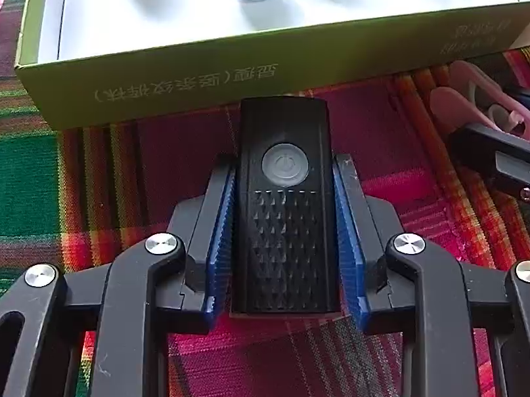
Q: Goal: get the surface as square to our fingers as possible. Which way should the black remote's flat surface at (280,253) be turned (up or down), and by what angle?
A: turn it 42 deg down
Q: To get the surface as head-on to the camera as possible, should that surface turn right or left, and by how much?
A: turn it 2 deg left
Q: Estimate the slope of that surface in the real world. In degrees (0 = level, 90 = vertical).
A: 12 deg
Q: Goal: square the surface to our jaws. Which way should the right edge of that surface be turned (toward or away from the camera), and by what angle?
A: turn it 1 deg toward the camera
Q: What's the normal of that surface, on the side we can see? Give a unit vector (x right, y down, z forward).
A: [0.00, -0.13, -0.99]
